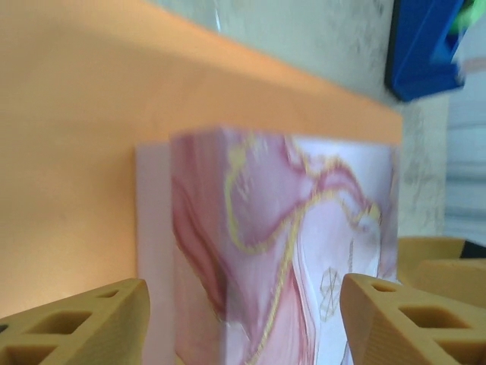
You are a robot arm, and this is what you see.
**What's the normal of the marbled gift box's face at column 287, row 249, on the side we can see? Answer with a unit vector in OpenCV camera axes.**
[0.68, 0.06, -0.73]

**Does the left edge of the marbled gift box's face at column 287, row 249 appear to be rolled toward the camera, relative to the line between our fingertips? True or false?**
True

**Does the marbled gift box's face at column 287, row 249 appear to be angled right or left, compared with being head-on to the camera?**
Right

